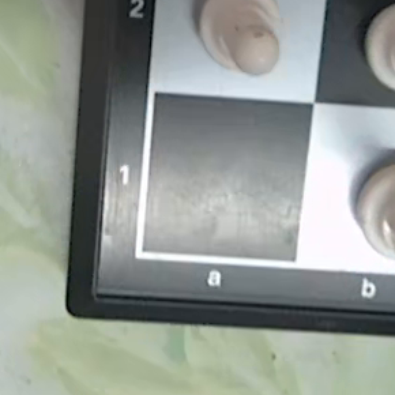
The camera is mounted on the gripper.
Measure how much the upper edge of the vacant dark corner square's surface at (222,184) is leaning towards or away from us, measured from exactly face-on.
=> Towards by 22 degrees.
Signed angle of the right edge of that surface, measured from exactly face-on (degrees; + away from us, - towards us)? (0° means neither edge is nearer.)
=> 7
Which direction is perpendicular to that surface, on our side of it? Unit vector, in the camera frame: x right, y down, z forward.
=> (0.09, 0.38, -0.92)
